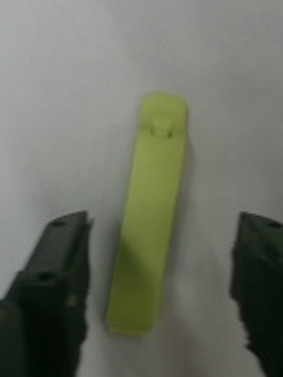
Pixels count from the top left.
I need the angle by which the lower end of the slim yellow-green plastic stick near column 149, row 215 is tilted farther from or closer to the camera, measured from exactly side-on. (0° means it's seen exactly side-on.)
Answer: 2 degrees closer to the camera
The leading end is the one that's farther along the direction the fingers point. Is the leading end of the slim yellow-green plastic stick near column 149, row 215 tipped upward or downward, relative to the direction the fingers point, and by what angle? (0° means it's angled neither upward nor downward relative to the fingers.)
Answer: 72 degrees upward
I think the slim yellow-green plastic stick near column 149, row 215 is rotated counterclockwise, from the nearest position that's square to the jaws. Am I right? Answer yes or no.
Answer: no
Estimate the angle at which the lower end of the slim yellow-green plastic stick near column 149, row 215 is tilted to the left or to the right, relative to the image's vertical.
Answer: 9 degrees to the left
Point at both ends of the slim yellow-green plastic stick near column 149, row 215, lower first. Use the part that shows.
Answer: column 129, row 334 and column 168, row 94
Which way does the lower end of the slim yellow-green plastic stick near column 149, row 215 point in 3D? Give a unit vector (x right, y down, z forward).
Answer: [-0.16, 0.98, -0.09]
